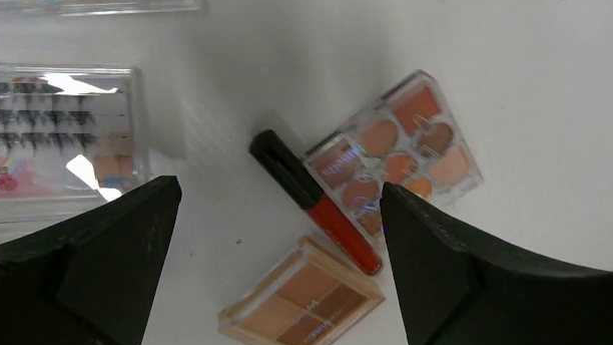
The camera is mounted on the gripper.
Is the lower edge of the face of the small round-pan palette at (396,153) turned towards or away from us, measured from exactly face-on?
Away
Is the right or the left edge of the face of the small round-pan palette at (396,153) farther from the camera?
Right
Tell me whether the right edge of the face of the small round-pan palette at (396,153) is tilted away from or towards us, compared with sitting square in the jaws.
Away
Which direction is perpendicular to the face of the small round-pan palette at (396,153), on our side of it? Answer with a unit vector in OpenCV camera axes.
[0.29, 0.50, -0.82]
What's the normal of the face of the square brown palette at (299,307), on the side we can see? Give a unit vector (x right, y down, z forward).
[0.25, 0.51, -0.82]
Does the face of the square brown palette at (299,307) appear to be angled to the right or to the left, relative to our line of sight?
Right
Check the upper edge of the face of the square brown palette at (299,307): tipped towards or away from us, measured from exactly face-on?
Towards
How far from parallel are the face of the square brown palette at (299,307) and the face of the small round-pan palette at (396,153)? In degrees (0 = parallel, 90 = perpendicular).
2°
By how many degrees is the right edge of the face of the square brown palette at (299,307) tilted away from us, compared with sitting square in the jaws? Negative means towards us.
13
